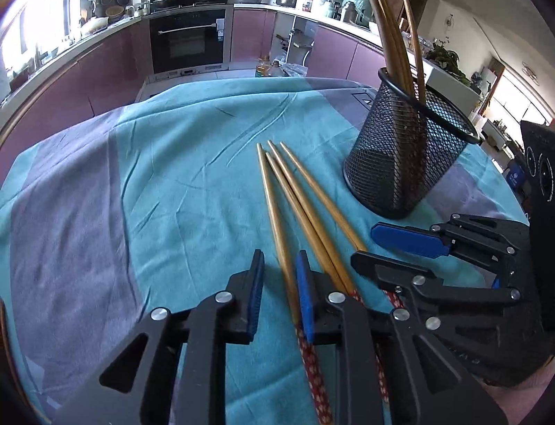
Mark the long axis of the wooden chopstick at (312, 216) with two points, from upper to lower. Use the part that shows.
(268, 140) and (353, 292)

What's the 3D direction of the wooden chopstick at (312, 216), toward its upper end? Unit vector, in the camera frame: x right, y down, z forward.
x=-0.38, y=-0.80, z=0.46

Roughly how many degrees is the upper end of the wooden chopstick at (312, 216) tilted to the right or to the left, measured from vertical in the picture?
left by 29 degrees

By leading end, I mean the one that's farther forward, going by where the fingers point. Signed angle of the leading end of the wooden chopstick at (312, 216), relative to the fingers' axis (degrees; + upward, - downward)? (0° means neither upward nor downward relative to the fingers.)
42

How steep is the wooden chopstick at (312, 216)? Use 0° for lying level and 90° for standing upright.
1 degree

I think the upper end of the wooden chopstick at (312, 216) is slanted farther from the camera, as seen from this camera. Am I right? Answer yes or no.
yes

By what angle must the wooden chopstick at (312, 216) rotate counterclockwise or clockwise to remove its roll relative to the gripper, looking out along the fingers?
turn it CW by 32 degrees

